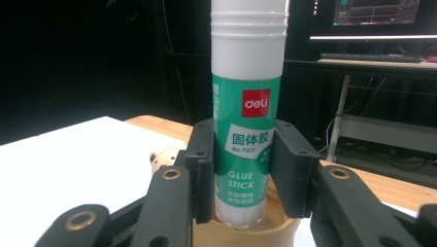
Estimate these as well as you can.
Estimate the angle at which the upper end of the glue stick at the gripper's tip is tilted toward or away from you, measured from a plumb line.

toward by 1°

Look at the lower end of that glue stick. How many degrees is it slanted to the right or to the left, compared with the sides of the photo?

left by 2°

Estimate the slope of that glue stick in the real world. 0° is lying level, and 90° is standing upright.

88°

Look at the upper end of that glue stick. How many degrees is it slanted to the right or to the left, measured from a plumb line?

left by 1°

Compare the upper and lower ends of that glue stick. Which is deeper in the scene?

lower

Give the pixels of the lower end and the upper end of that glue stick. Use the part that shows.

<240, 229> and <248, 0>

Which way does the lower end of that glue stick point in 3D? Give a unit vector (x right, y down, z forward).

[0.01, 0.93, 0.36]

